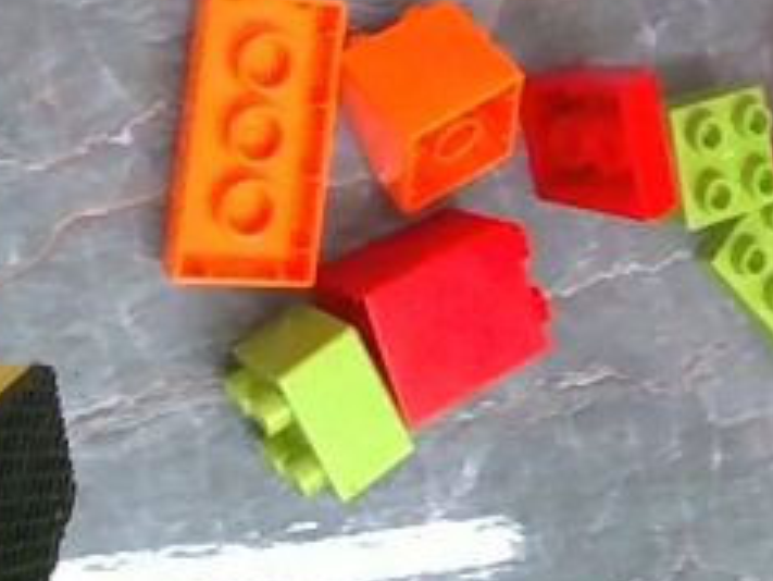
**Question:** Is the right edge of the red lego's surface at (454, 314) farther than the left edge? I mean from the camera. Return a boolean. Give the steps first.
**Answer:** Normal (right, down, forward): (0.42, 0.18, -0.89)
Result: true

